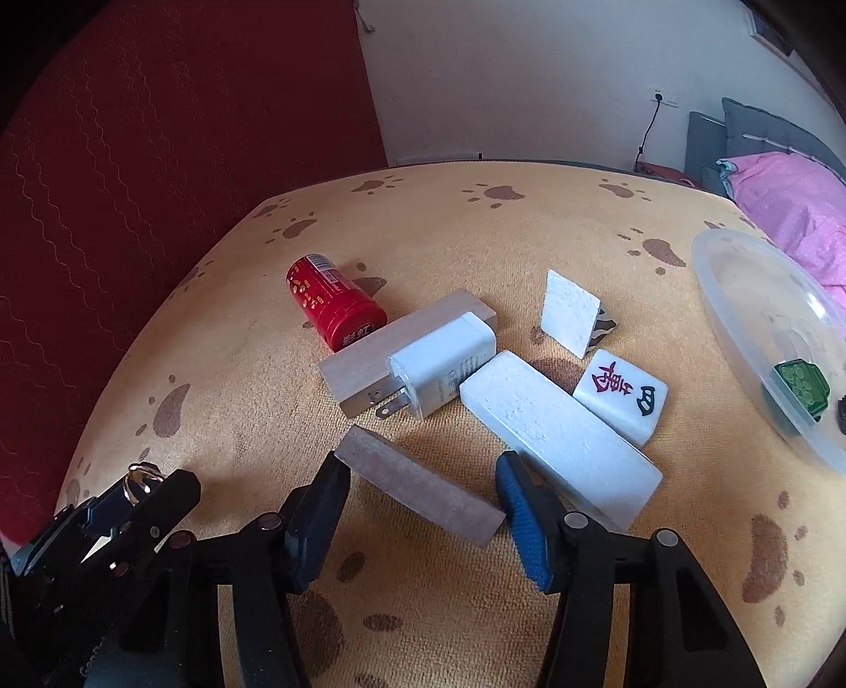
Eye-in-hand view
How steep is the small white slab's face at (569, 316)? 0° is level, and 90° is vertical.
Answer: 88 deg
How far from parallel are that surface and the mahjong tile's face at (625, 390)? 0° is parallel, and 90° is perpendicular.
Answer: 89 deg
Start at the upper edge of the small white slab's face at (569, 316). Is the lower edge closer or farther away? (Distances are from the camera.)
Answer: Farther away
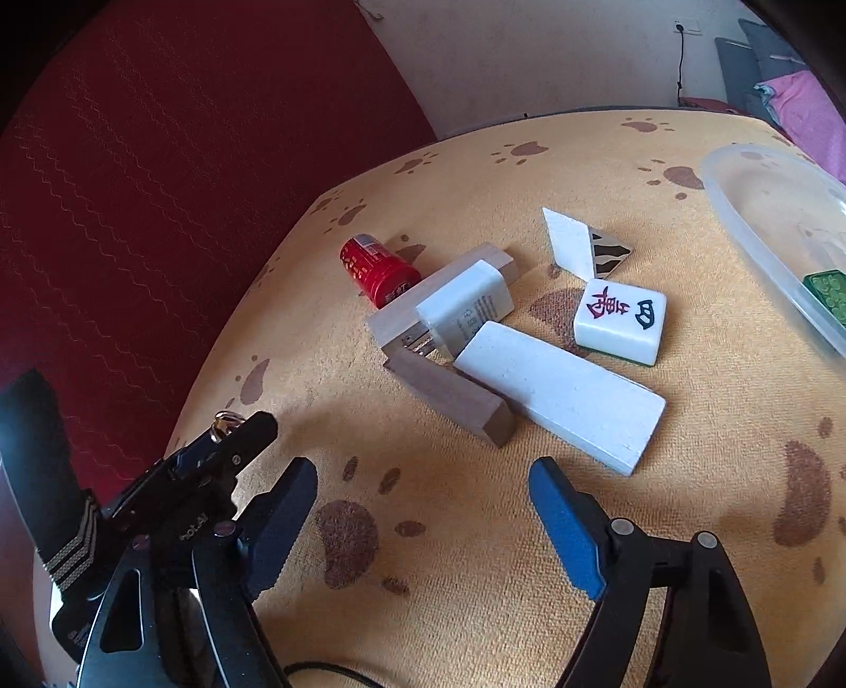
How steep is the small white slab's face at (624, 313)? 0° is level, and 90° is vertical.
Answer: 2 deg
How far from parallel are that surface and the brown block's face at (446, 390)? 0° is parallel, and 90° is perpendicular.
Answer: 4 deg
